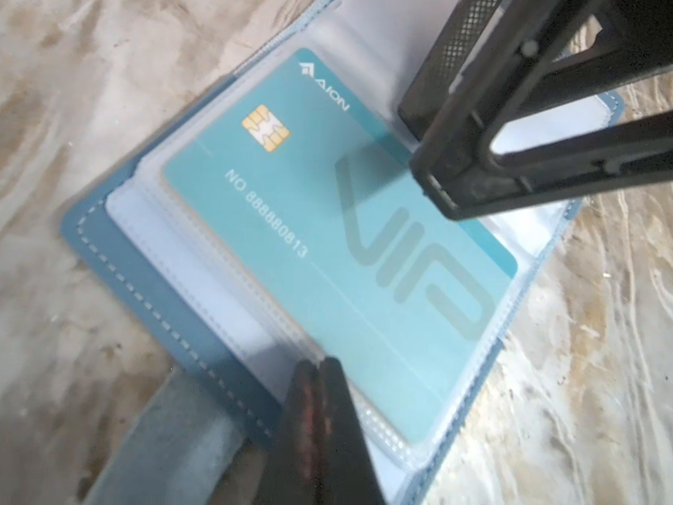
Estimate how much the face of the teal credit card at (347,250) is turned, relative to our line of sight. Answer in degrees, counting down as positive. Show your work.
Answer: Normal (right, down, forward): (0.31, -0.15, -0.94)
Result: -10
